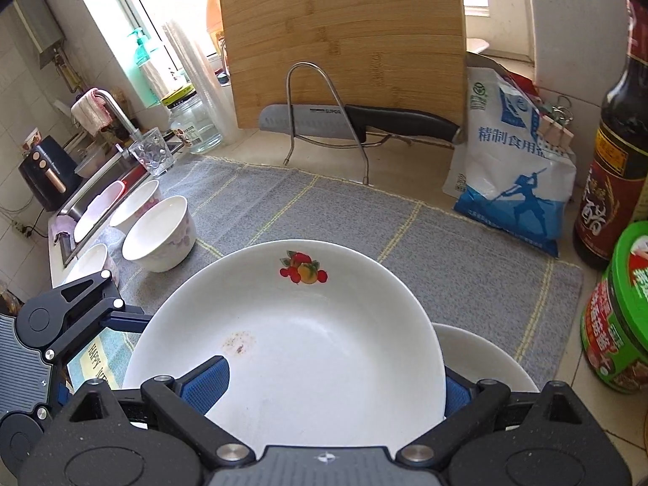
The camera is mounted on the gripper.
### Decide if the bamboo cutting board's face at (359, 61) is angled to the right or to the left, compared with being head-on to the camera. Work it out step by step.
Normal (right, down, forward): [-0.61, 0.45, -0.65]
Result: Left.

